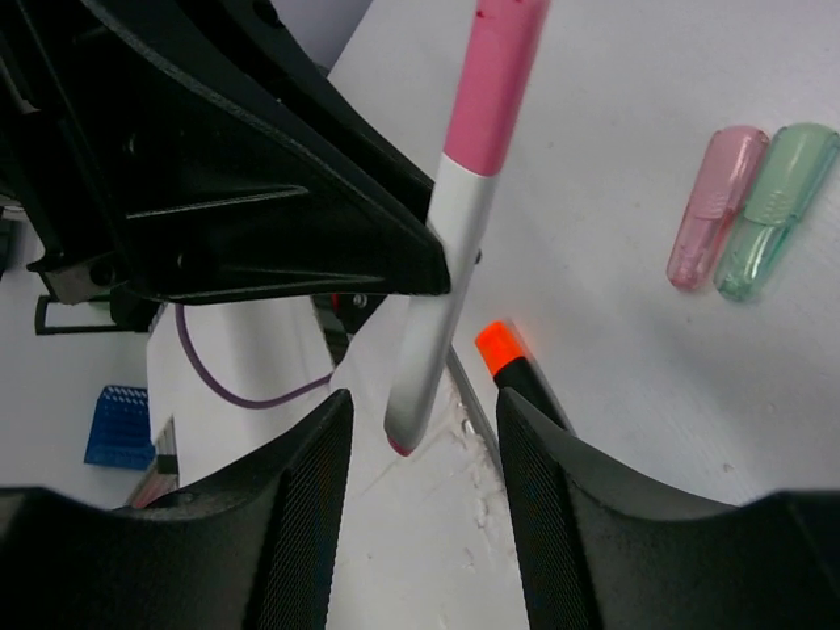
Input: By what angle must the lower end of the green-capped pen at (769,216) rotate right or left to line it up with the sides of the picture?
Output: turn it right by 27°
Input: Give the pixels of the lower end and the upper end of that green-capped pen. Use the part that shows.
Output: (728,298) and (815,123)
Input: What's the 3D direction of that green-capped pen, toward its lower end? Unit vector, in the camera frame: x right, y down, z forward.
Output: (-0.35, 0.92, 0.19)
